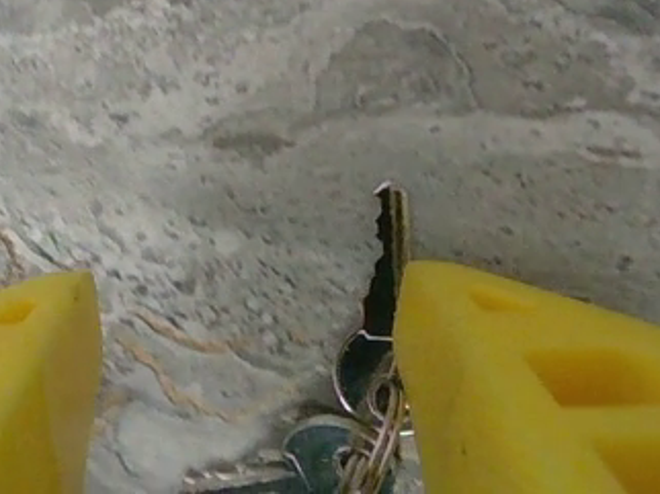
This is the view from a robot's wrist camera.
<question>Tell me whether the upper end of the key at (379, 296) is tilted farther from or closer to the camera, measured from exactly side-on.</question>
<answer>Closer</answer>
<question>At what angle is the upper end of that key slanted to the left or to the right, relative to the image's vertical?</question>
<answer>15° right</answer>
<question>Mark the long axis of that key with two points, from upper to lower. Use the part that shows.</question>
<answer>(408, 188) and (349, 413)</answer>
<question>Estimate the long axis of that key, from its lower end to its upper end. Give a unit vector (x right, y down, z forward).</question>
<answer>x=0.24, y=-0.89, z=-0.39</answer>
